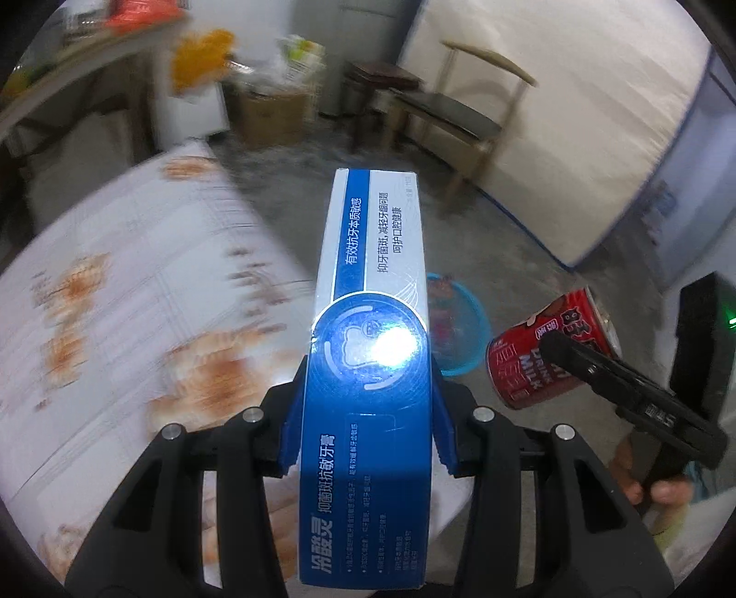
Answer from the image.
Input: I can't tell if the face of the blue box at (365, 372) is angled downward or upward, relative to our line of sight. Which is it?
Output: Upward.
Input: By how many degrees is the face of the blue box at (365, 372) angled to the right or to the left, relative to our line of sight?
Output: 0 degrees.
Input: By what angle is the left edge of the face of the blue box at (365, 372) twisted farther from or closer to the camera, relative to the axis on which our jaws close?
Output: 0 degrees.
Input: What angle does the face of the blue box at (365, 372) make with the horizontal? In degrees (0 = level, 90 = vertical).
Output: 12 degrees.
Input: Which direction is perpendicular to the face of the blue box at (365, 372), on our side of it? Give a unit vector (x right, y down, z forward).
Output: (0.01, -0.45, -0.89)
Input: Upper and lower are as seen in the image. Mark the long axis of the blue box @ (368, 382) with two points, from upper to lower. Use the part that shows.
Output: (370, 169) and (366, 589)
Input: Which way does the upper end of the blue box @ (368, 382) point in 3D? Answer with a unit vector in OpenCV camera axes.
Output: (0.01, -0.89, 0.45)
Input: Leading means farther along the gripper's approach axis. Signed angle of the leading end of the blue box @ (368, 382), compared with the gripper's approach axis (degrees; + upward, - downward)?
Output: 47
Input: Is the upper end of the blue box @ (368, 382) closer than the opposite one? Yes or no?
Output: No.
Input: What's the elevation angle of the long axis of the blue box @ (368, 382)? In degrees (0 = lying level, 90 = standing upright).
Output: 5 degrees.
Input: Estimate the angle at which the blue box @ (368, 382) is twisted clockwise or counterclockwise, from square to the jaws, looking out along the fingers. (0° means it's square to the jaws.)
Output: 1 degree clockwise.
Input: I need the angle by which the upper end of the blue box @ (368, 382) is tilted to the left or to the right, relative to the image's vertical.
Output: 1 degree to the right.
